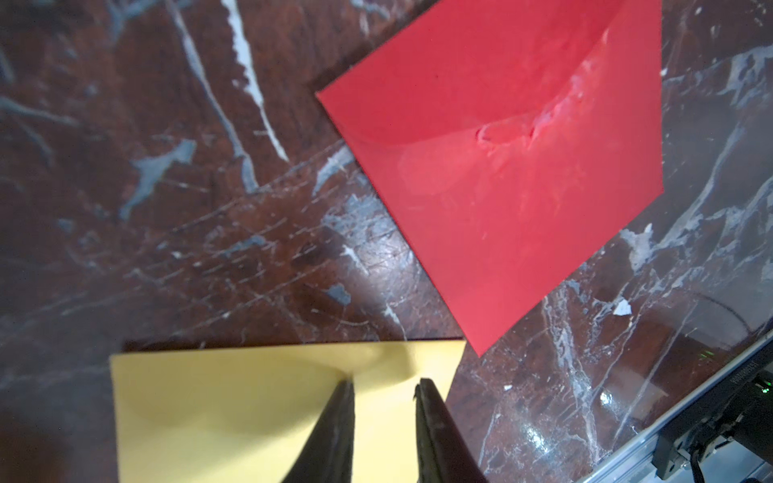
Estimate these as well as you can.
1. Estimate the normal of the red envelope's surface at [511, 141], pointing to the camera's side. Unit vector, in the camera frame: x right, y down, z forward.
(0.35, 0.37, -0.86)
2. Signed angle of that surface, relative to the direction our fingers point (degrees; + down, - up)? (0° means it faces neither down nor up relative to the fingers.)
-4
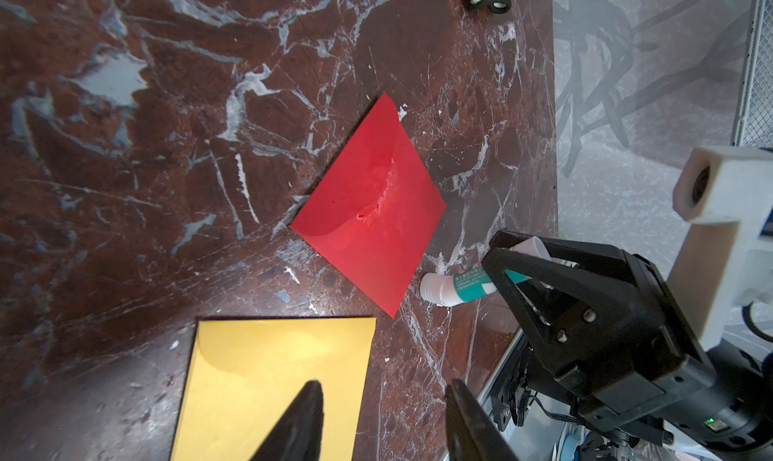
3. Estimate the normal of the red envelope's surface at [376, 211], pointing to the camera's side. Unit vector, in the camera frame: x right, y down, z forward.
(0.71, 0.06, -0.70)
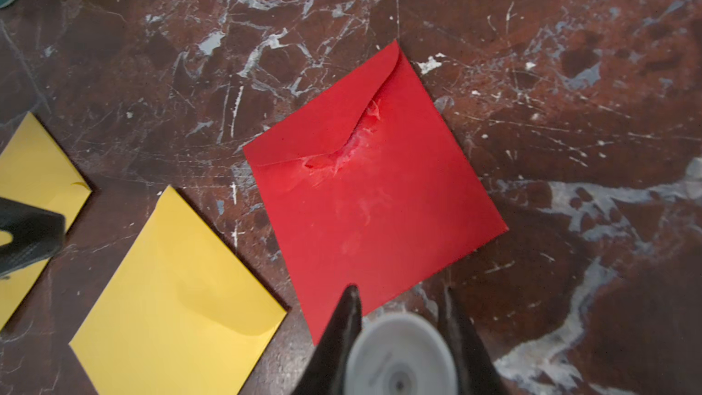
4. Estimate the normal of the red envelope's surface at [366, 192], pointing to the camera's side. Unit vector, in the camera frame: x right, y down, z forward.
(-0.37, 0.01, -0.93)
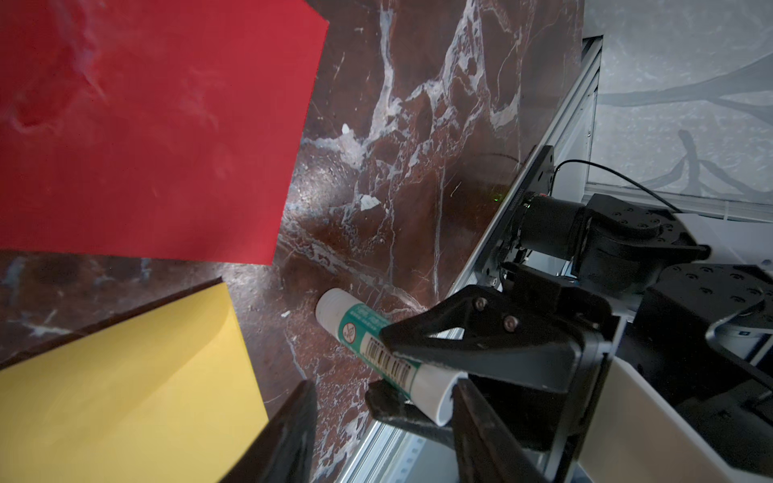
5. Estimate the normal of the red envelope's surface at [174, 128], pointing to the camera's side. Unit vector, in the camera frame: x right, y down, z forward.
(0.72, 0.28, -0.63)
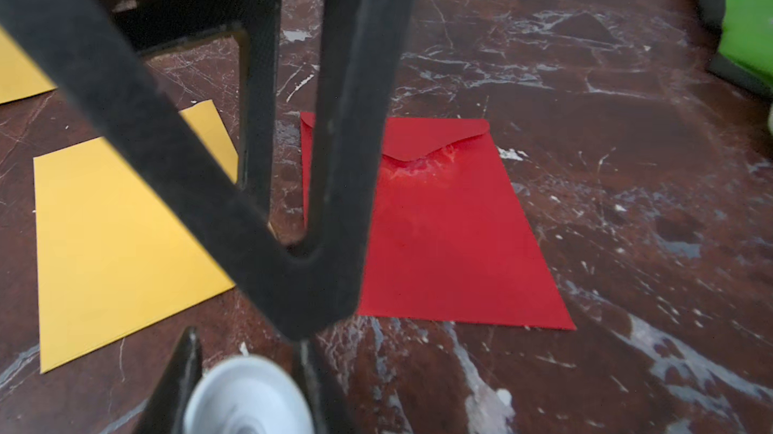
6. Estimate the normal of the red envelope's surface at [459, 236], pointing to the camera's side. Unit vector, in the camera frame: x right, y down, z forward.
(0.29, -0.46, -0.84)
